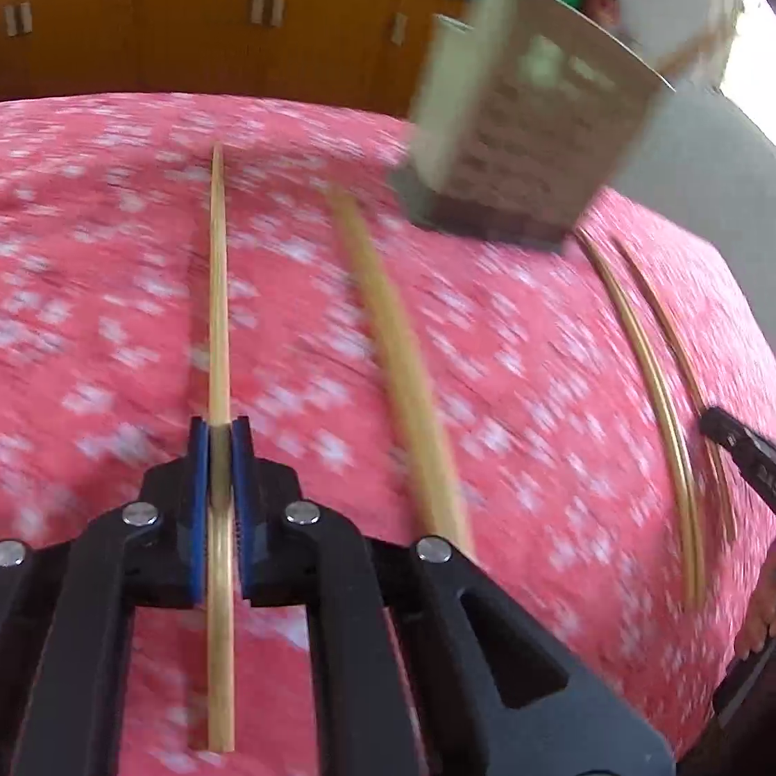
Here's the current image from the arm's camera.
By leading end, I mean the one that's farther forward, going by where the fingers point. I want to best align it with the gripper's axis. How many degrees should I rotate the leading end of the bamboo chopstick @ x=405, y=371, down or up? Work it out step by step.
Ends: upper x=334, y=187; lower x=453, y=562
Axis, lower to upper (right, down, forward): (-0.26, -0.87, 0.43)
Fingers: (-0.37, -0.39, 0.84)
Result: Turn it 37° down.
